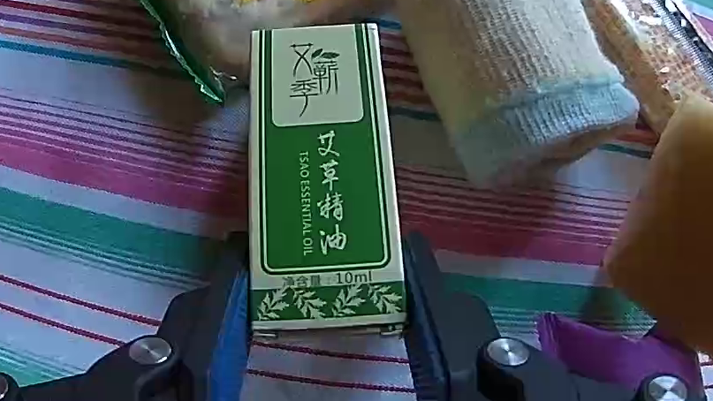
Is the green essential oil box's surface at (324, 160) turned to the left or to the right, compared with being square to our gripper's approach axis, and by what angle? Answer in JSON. {"direction": "left", "degrees": 4}
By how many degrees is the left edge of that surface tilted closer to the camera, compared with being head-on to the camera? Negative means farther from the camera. -3
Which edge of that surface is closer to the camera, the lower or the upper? The lower edge.
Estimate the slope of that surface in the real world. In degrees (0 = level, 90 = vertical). 8°.
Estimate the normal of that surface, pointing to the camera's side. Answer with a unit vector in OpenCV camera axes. [0.01, -0.33, -0.95]
